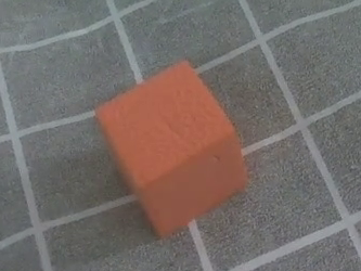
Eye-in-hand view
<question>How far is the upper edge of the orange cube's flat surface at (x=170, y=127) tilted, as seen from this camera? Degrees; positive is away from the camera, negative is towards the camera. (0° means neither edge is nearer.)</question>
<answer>33</answer>
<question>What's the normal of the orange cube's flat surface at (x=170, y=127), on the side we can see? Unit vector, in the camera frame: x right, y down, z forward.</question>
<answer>[-0.13, -0.53, -0.84]</answer>
